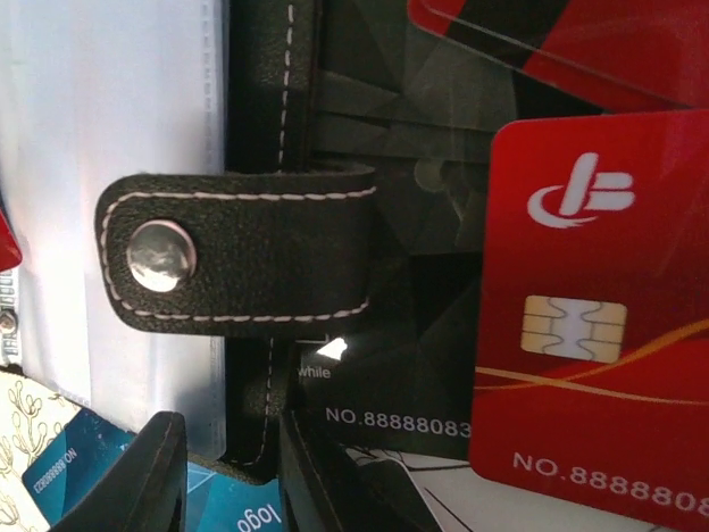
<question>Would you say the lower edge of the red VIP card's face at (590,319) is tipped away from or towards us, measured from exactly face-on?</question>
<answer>away from us</answer>
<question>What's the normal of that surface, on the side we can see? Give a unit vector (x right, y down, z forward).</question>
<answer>x=-0.27, y=0.28, z=-0.92</answer>
